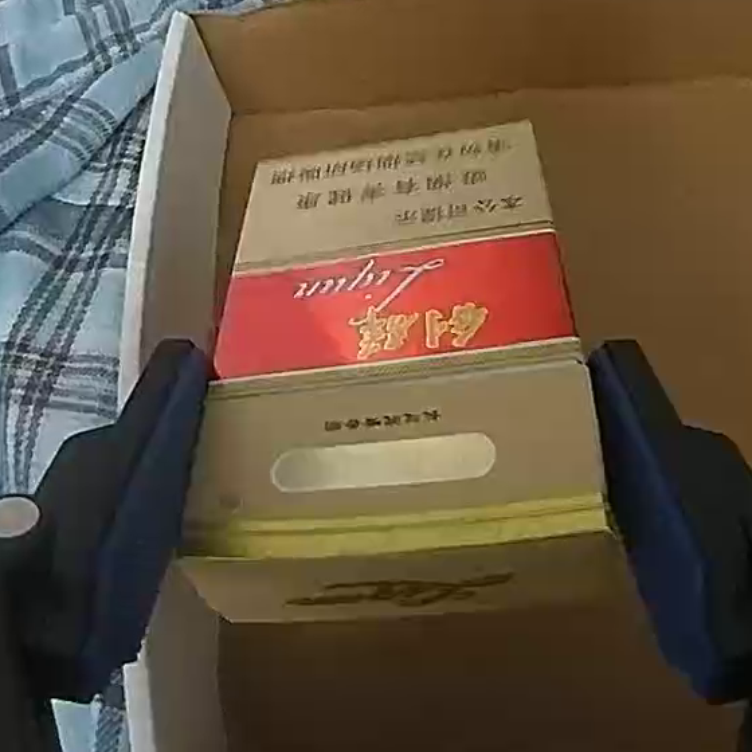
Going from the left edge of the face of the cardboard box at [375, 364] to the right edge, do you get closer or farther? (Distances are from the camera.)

Closer

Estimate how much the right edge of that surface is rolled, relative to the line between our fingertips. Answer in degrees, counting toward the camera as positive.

11

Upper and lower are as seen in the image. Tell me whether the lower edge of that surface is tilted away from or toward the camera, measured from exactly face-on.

Toward the camera

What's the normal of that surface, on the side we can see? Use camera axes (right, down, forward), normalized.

[-0.20, -0.60, -0.77]

